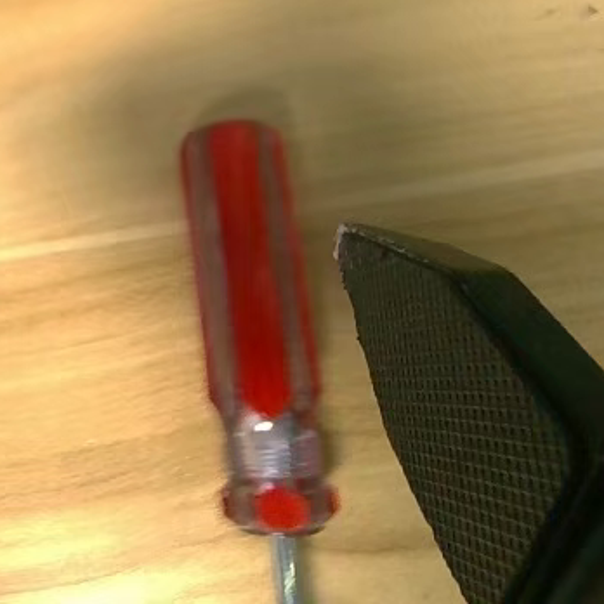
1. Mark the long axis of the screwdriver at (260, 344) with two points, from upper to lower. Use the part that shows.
(227, 121) and (296, 603)
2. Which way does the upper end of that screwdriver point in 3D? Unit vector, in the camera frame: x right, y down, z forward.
(-0.13, -0.99, 0.08)
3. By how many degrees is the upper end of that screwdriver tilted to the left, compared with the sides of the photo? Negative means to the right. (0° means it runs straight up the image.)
8
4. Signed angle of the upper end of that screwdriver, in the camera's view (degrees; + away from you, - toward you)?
2
